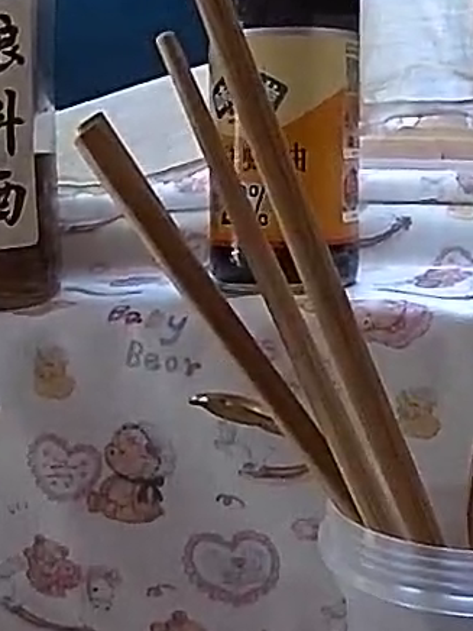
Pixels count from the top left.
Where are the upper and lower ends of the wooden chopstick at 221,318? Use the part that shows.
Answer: 84,120 and 364,513
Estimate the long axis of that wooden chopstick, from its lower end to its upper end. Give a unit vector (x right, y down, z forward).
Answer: [-0.58, -0.80, -0.16]
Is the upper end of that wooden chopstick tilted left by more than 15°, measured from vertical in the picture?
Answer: yes
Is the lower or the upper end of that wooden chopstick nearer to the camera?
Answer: upper
